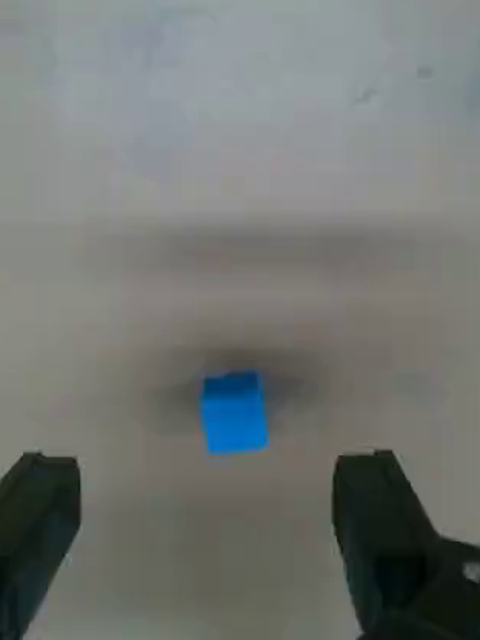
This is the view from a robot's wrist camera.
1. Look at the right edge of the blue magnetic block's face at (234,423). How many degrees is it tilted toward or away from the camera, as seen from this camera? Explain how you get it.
Normal (right, down, forward): (-0.01, 0.24, -0.97)
Result: toward by 1 deg
